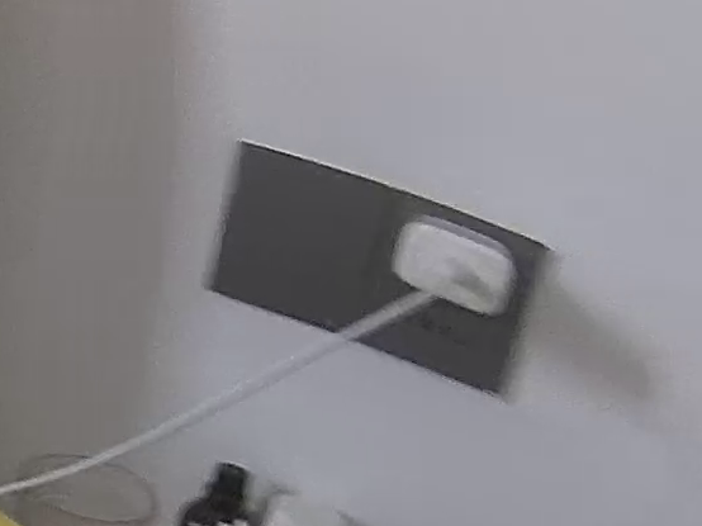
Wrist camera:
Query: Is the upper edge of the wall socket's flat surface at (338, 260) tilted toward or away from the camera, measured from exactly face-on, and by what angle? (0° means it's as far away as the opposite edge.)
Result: toward by 4°
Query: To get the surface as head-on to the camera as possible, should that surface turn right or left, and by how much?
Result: turn it right by 7°
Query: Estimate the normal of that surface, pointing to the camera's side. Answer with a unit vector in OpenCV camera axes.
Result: (-0.11, 0.07, -0.99)
